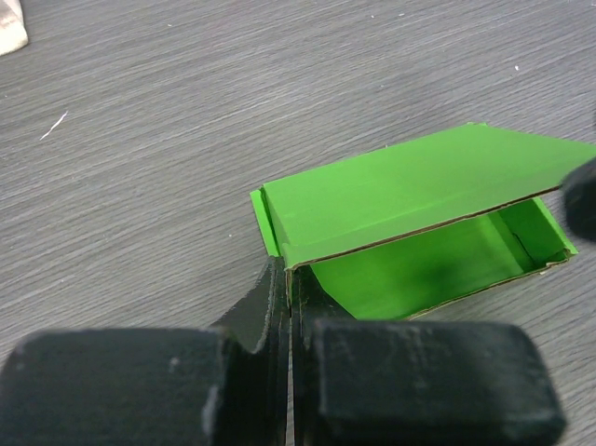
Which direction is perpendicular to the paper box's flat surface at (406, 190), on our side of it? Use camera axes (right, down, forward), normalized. (-0.27, -0.89, -0.37)
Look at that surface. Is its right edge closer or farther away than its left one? Closer.
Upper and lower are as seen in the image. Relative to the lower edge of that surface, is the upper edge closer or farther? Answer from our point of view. Farther.
